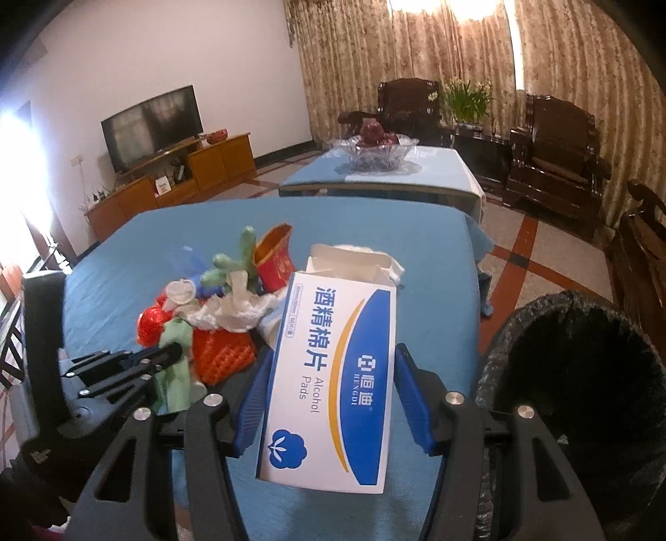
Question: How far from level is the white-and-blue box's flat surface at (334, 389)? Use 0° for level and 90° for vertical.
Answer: 23 degrees

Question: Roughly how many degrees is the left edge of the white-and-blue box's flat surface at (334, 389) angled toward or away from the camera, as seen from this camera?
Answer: 5 degrees toward

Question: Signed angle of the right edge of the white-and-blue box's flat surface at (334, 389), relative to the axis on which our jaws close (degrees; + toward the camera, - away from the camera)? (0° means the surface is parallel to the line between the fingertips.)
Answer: -5

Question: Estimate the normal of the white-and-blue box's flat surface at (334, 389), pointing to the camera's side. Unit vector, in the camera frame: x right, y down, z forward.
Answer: (0.08, -0.54, -0.84)

